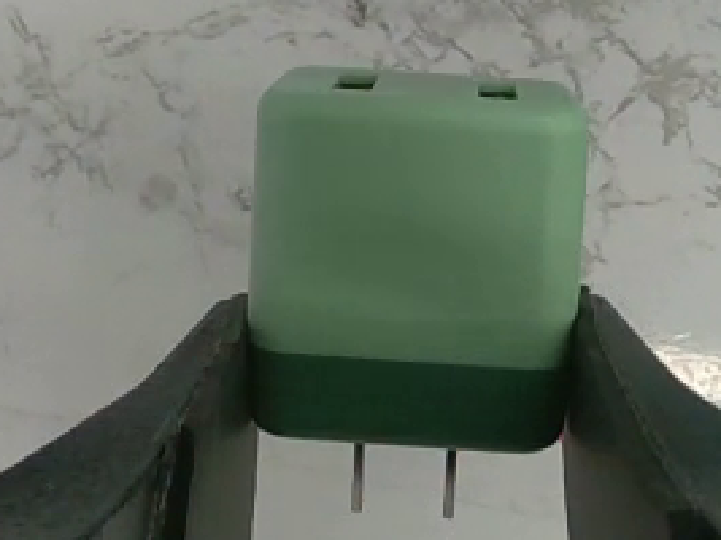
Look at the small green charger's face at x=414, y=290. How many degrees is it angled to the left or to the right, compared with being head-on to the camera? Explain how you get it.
Normal (right, down, forward): (-0.10, 0.32, -0.94)
Result: left by 3 degrees
